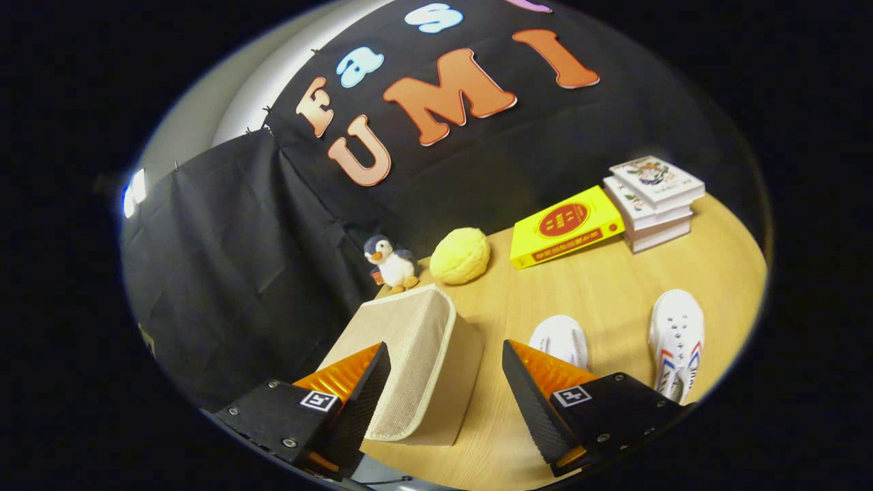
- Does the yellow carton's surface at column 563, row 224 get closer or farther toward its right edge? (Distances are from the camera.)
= closer
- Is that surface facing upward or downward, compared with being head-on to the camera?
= up
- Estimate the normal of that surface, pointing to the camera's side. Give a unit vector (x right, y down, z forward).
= (-0.67, -0.68, -0.30)
